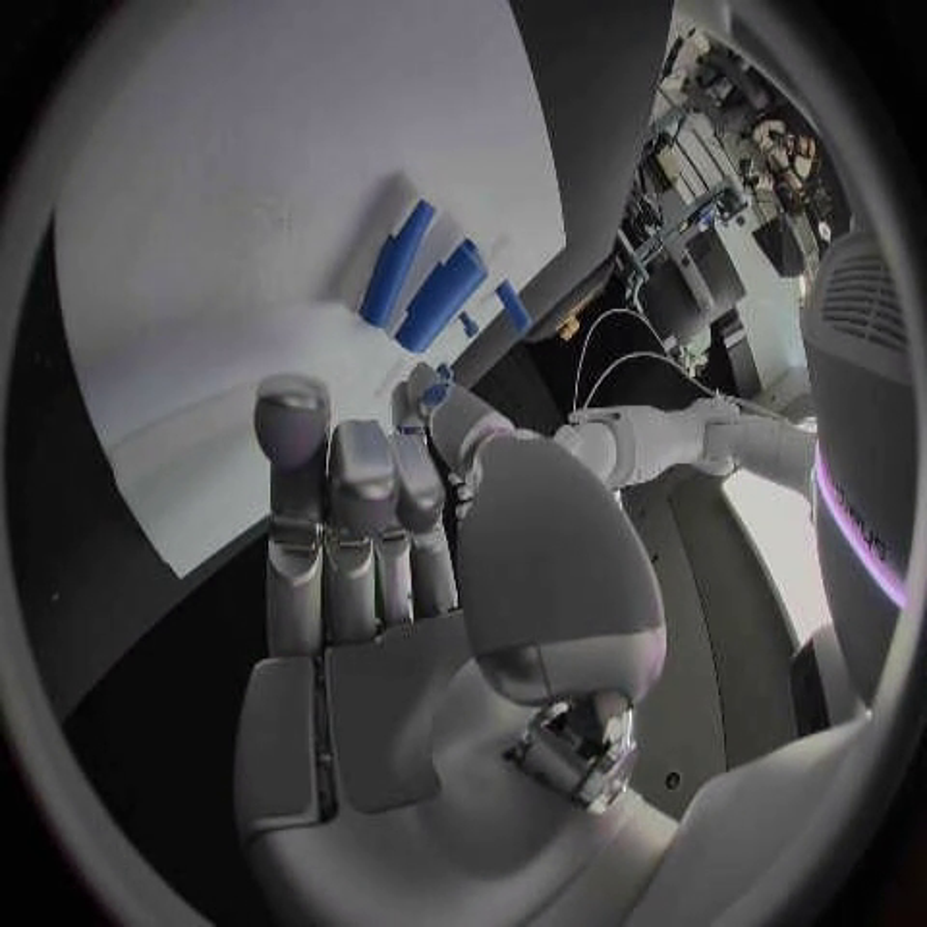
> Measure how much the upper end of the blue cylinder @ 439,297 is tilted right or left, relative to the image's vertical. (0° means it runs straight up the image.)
Right by 38 degrees
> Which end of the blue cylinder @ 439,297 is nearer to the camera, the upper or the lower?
The upper end
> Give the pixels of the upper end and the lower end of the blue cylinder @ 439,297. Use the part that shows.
478,251 and 403,345
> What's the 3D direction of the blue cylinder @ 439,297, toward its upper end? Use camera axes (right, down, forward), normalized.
x=0.71, y=-0.47, z=-0.53
